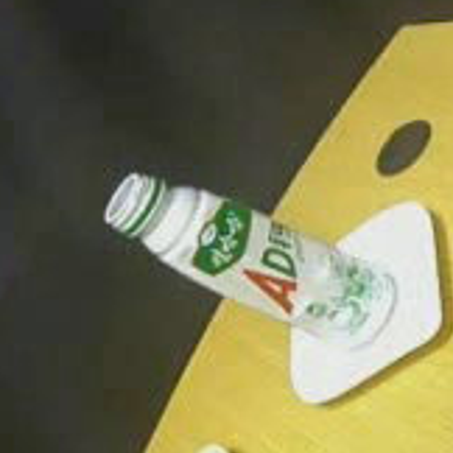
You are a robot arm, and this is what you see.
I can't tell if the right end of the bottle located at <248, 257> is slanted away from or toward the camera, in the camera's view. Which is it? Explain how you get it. Ends: right <383, 325>; left <113, 192>
Axis, left to right (right, down, forward): [0.84, 0.50, 0.20]
Result: Away.
